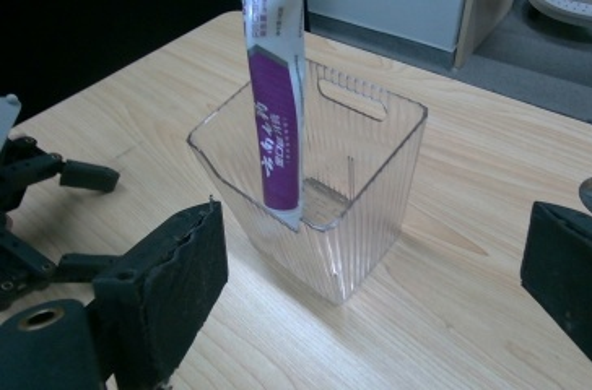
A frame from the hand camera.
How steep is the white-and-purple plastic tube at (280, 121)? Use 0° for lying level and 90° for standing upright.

63 deg

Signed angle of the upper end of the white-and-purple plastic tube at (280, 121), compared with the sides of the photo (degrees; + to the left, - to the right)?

3

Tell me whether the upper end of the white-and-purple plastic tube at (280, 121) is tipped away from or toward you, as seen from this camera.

toward

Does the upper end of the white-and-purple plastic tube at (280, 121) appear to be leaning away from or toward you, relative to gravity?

away

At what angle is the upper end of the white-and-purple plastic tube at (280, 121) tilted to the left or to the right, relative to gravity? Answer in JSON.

{"direction": "right", "degrees": 12}

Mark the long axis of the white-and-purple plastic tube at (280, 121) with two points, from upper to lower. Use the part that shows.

(273, 0) and (286, 229)

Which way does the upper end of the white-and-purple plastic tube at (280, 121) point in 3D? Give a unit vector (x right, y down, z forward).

[-0.04, -0.90, -0.42]

